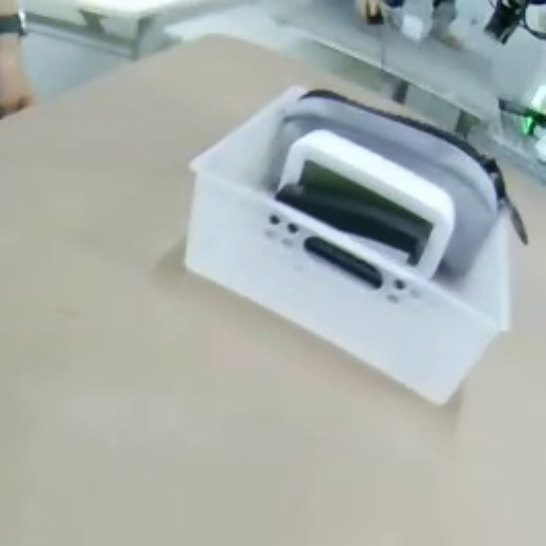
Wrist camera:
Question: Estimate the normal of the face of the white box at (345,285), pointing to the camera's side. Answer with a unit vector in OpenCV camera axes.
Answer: [-0.31, 0.50, -0.81]

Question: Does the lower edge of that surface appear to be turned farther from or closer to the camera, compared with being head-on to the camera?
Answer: farther from the camera

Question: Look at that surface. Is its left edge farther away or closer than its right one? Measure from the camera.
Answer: farther away

